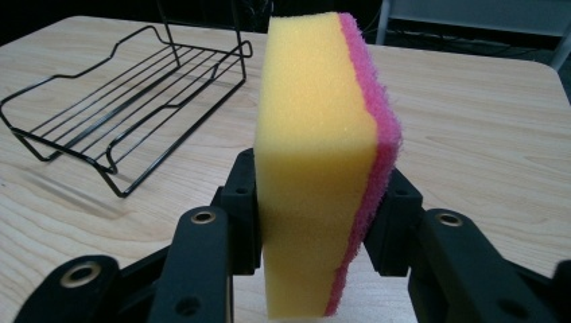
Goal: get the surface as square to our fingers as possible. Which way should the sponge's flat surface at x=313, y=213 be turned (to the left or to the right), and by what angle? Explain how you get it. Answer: Normal (right, down, forward): (-0.04, 0.62, -0.78)
Fingers: (-0.01, -0.31, 0.95)
Result: turn it right by 3°
